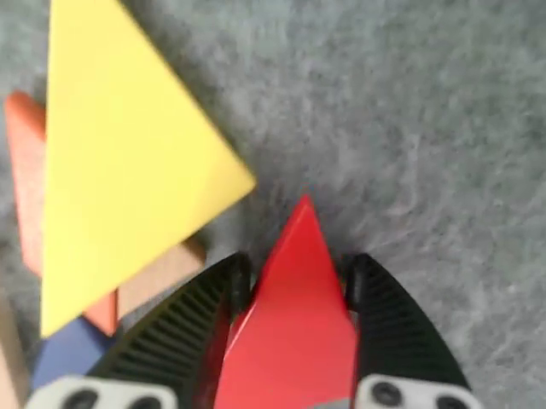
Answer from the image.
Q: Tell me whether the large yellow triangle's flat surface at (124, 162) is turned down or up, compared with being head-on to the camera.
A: down
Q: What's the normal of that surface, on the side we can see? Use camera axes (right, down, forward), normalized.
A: [0.13, 0.31, -0.94]
